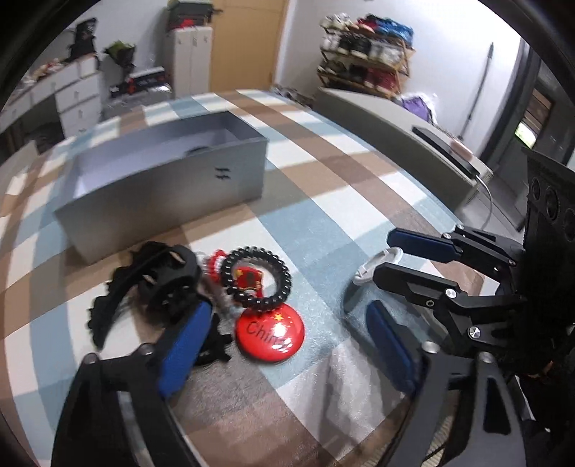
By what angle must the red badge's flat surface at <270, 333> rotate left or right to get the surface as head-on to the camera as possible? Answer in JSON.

{"turn": "left", "degrees": 7}

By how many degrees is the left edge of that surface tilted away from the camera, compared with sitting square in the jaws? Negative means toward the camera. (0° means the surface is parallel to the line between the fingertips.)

-9

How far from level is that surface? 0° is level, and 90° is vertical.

5 degrees

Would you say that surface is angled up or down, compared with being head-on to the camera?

up

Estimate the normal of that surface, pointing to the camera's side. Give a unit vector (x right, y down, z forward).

(0.18, -0.72, -0.67)

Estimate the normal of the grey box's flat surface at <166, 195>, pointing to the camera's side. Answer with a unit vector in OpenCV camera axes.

(0.56, 0.67, -0.49)

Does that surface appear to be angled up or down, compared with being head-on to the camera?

down

